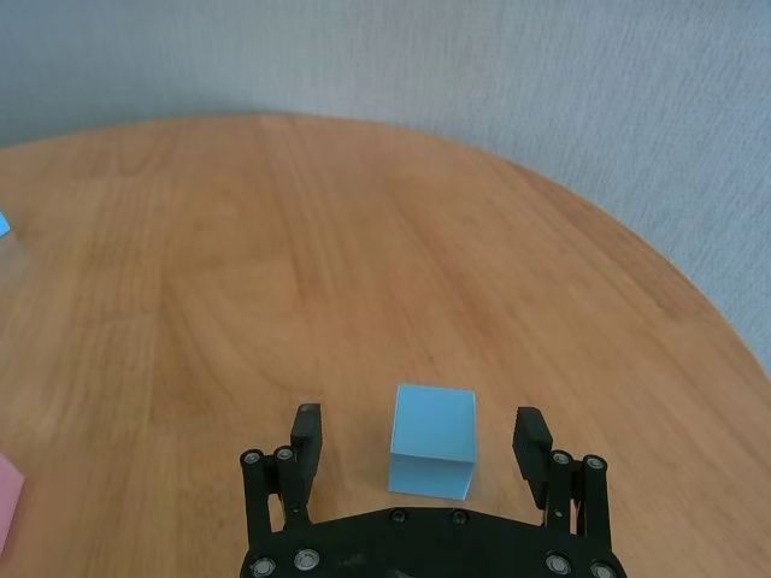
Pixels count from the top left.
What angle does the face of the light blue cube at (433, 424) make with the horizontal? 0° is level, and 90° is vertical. 2°
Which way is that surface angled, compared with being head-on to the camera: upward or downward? upward
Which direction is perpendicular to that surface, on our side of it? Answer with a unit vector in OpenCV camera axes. x=0.02, y=-0.74, z=-0.68
